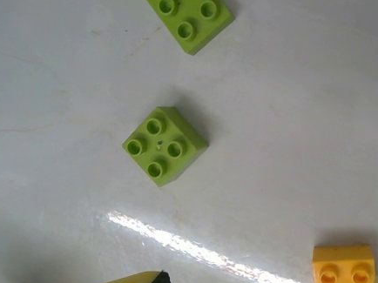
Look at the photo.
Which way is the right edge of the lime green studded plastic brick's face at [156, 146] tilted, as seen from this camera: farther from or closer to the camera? closer
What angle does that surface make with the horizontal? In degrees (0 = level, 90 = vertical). 1°
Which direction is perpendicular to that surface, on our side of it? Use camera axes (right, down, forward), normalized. x=-0.37, y=0.11, z=-0.92
